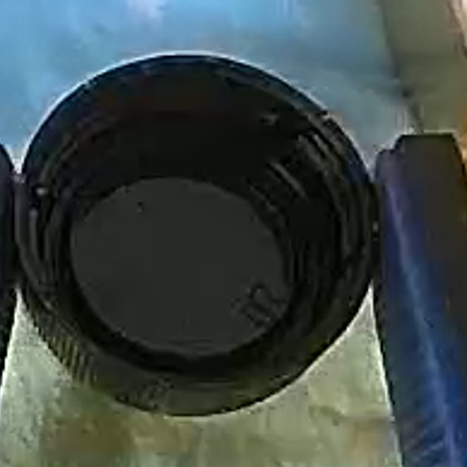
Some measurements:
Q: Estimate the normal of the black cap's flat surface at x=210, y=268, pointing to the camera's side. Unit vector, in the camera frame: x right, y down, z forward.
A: [0.10, -0.08, -0.99]
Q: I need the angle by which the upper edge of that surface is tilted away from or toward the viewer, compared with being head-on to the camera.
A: 3 degrees away from the viewer
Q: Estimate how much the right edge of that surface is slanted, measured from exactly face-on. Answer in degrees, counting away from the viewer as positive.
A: 5
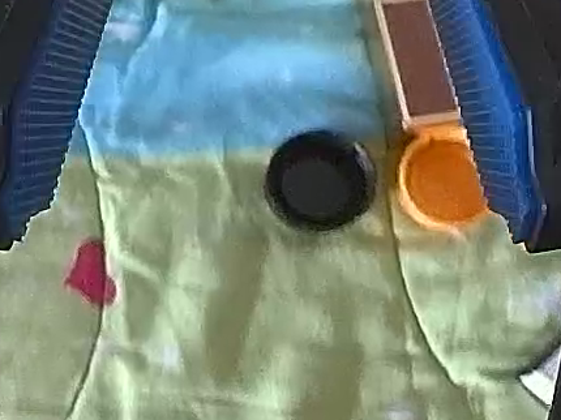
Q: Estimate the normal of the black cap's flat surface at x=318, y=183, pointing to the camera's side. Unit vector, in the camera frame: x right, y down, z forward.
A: [0.19, -0.01, -0.98]
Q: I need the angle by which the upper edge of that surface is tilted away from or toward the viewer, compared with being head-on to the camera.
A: 3 degrees away from the viewer
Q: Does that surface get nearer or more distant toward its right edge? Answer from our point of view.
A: More distant
